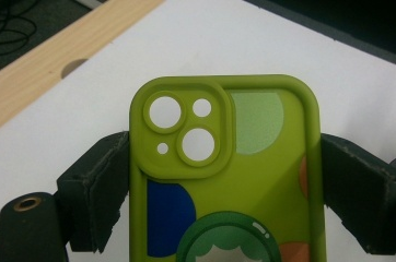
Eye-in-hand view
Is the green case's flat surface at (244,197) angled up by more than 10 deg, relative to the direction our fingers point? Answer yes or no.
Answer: yes
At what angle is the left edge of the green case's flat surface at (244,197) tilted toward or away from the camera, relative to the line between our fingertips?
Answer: away from the camera by 1 deg
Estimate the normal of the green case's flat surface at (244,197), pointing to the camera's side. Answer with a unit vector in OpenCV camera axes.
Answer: [-0.03, -0.11, -0.99]
